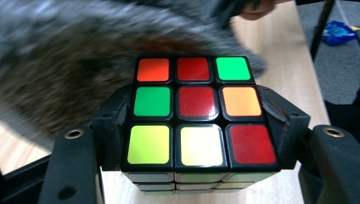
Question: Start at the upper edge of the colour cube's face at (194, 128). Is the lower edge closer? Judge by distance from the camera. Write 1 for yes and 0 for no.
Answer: 1

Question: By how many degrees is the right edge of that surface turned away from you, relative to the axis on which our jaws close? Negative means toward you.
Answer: -1

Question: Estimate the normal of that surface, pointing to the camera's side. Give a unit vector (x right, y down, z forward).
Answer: x=-0.02, y=-0.54, z=-0.84

